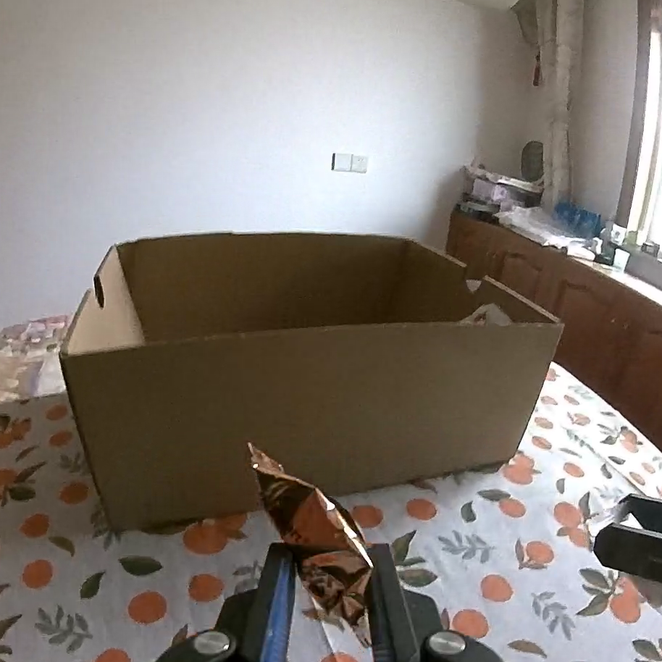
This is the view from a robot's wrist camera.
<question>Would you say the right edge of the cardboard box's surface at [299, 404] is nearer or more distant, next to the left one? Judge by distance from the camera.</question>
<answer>more distant</answer>
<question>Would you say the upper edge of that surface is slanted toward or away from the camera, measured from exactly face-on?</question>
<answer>toward</answer>
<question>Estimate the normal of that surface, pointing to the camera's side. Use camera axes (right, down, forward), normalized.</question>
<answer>(0.33, 0.44, -0.83)</answer>
